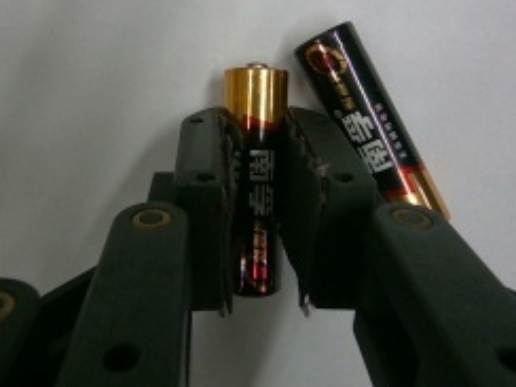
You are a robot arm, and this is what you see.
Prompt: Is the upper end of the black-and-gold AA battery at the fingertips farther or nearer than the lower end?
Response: Nearer.

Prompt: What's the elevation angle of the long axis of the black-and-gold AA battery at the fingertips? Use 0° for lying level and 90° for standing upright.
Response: 3°.

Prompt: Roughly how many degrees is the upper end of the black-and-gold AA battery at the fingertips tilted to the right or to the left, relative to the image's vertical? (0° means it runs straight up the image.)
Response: 0°.

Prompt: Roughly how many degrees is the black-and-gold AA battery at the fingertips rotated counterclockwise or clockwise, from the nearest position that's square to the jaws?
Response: 0°.

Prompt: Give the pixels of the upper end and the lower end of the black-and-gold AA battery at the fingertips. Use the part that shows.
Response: (256, 64) and (255, 295)

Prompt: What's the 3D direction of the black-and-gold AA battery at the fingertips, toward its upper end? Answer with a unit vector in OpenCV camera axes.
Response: [0.01, -0.98, -0.21]

